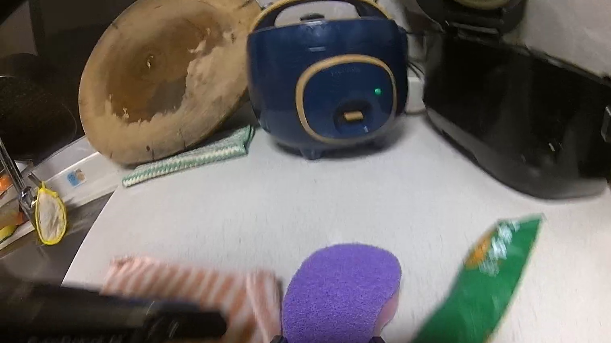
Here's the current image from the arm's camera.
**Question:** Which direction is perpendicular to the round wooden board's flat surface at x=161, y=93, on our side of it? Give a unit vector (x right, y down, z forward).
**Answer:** (-0.07, 0.21, -0.97)

